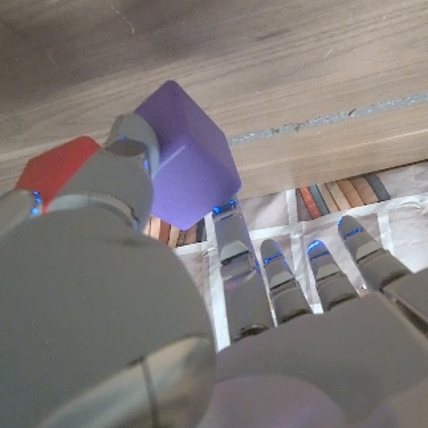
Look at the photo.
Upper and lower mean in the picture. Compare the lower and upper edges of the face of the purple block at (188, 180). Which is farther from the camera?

Lower.

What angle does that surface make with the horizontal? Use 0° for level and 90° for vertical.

35°.

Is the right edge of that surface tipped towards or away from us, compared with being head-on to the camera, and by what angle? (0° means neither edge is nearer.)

8° away.

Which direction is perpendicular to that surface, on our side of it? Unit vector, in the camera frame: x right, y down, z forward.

[0.17, 0.68, -0.71]

